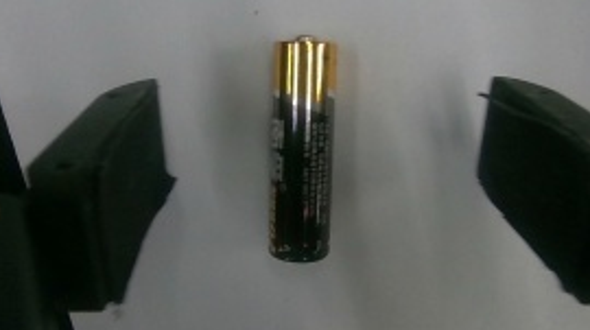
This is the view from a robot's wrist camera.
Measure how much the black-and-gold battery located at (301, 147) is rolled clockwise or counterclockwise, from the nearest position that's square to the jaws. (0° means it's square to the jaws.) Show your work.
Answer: Ends: upper (308, 36); lower (294, 261)
Axis, lower to upper (right, down, forward): (0.06, -0.97, -0.23)
Fingers: (-0.02, -0.40, 0.92)
Result: clockwise by 3 deg
